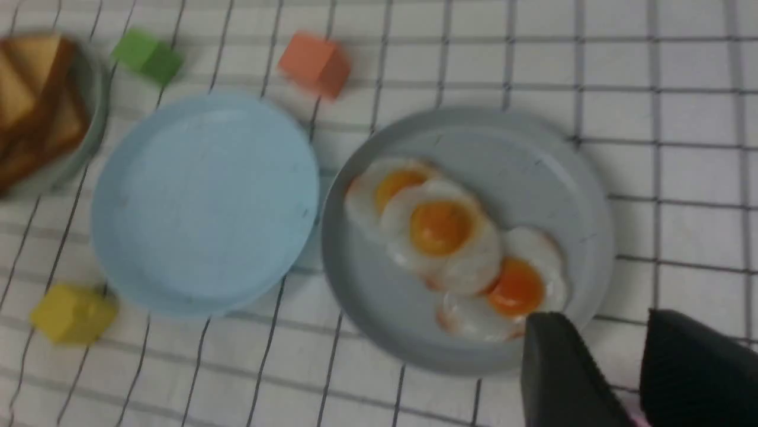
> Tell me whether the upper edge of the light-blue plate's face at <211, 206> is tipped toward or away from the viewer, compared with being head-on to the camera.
Away.
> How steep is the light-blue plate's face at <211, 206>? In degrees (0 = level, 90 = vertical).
1°.
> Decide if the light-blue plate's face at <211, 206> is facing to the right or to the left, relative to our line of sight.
Left.
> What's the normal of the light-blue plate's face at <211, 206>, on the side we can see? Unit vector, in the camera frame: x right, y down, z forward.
x=-0.24, y=-0.29, z=-0.92
